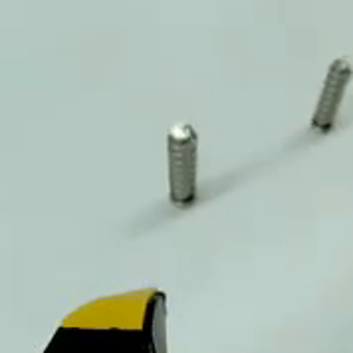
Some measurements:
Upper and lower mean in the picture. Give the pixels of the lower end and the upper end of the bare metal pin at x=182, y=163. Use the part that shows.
x=182, y=203 and x=183, y=124
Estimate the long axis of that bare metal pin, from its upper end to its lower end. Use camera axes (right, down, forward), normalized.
x=0.00, y=0.62, z=0.78
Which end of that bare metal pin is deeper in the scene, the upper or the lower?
lower
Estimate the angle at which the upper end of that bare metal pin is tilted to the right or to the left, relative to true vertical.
right by 1°
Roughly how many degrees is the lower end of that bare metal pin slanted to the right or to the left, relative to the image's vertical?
left by 1°
